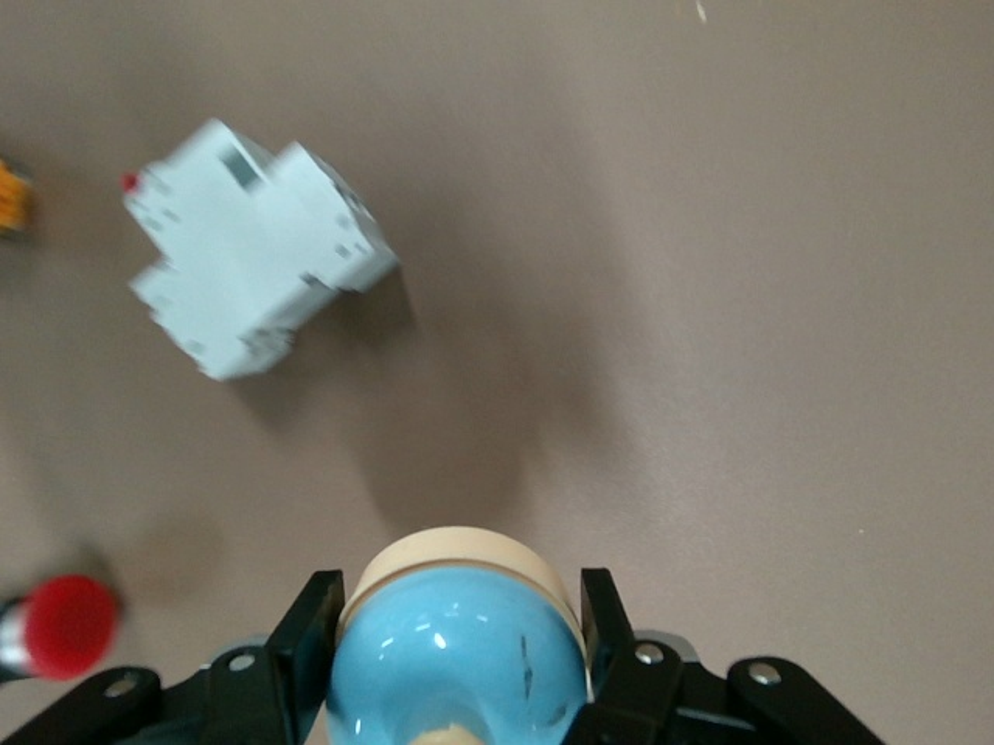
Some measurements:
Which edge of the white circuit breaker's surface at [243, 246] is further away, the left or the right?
the left edge
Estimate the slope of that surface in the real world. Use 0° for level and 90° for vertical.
0°
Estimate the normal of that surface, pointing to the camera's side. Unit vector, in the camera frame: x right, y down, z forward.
x=-0.07, y=0.09, z=-0.99
